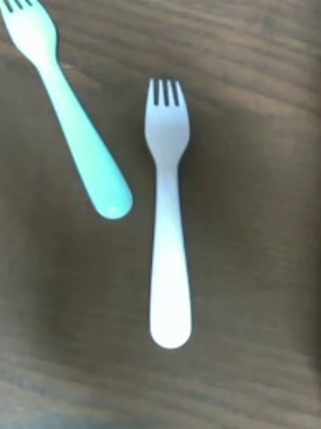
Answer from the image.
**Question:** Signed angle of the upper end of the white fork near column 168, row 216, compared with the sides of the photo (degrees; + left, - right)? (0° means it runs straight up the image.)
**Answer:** 2

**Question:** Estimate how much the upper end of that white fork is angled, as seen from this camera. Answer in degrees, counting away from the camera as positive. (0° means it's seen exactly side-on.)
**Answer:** 18

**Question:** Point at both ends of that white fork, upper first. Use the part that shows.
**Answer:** column 164, row 79 and column 173, row 348

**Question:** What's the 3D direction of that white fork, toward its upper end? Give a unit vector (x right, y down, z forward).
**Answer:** [-0.03, -0.96, 0.29]

